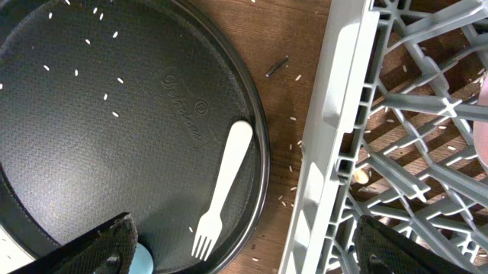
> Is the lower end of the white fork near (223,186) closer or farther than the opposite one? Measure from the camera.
Farther.
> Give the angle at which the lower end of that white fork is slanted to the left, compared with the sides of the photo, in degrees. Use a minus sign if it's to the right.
18
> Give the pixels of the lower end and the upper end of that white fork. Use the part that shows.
(199,258) and (244,121)
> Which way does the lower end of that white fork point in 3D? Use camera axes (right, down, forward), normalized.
(-0.31, 0.92, 0.26)
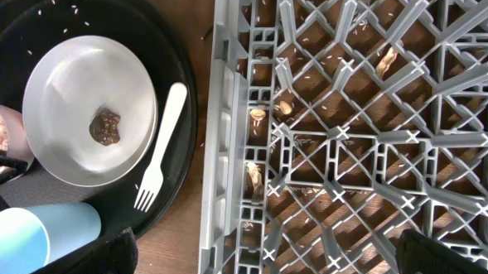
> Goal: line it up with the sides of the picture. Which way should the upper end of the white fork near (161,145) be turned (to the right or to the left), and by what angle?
Turn it 17 degrees left.
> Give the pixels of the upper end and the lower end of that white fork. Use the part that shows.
(180,83) and (142,210)
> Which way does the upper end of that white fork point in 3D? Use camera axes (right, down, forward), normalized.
(0.31, -0.95, -0.07)
